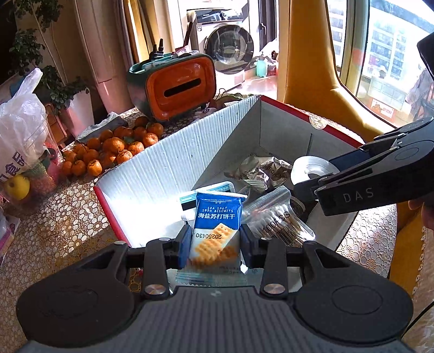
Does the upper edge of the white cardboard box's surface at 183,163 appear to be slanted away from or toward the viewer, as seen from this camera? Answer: toward
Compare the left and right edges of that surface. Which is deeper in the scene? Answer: right
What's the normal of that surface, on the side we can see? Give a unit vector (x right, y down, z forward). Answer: [0.65, 0.46, -0.60]
